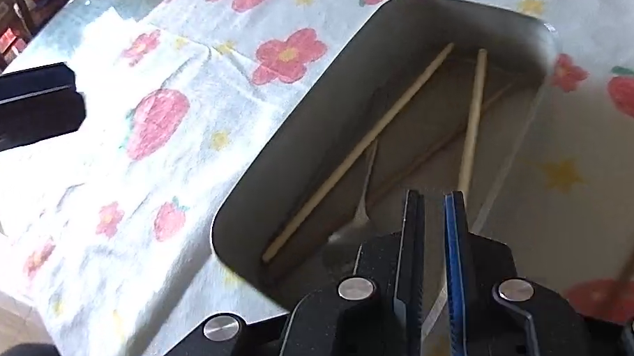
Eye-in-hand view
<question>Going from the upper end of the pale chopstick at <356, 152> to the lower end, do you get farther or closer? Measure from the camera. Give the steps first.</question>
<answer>Ends: lower <261, 261>; upper <453, 44>
Axis, upper to lower (right, down, forward): x=-0.66, y=0.73, z=-0.16
Result: closer</answer>
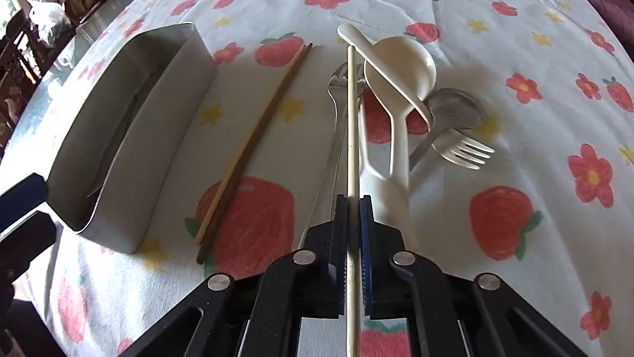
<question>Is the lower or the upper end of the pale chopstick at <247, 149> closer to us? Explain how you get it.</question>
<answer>Ends: lower <194, 261>; upper <311, 43>
Axis, upper to lower (right, down, forward): x=-0.35, y=0.87, z=-0.34
Result: lower</answer>
